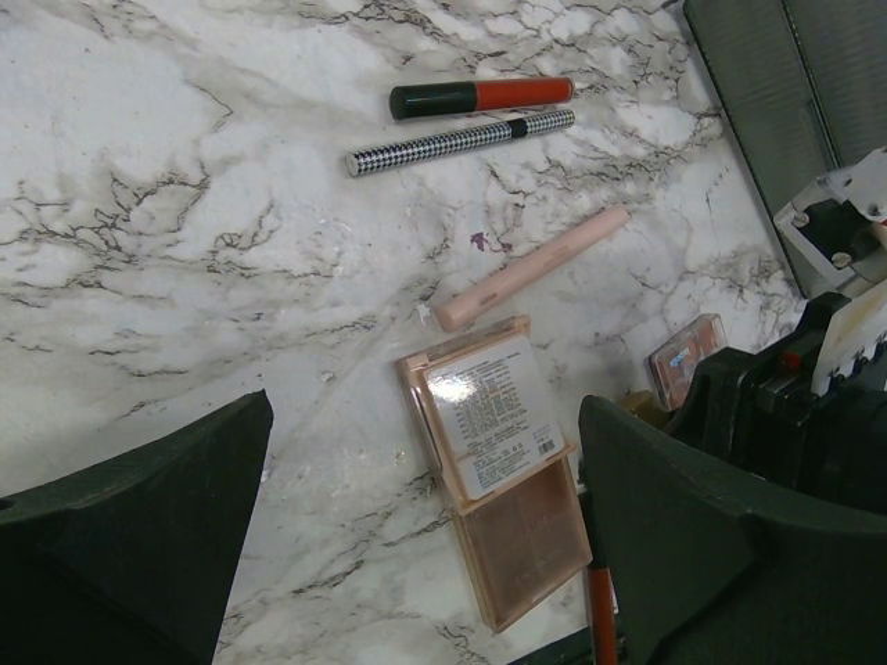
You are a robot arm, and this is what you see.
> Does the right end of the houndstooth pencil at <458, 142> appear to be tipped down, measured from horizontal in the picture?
No.
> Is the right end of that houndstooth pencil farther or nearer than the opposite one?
Farther.
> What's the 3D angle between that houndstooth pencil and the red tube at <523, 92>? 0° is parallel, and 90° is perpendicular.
4 degrees.
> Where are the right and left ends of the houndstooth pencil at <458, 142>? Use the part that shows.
<574, 117> and <346, 166>
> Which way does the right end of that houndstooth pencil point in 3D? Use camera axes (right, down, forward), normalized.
(0.80, -0.34, 0.49)
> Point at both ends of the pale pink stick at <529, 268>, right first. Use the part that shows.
<626, 210> and <439, 323>
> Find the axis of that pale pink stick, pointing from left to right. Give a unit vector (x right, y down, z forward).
(0.74, -0.46, 0.50)
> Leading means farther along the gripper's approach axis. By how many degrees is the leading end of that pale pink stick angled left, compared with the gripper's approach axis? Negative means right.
-47
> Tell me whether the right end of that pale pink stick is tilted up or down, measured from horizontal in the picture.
Up.
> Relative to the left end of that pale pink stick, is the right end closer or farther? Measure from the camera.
Farther.
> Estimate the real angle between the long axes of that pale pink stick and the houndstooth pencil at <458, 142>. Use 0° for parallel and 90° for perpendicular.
7 degrees.
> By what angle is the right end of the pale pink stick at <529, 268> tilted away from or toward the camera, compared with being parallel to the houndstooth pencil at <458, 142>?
1 degree away.
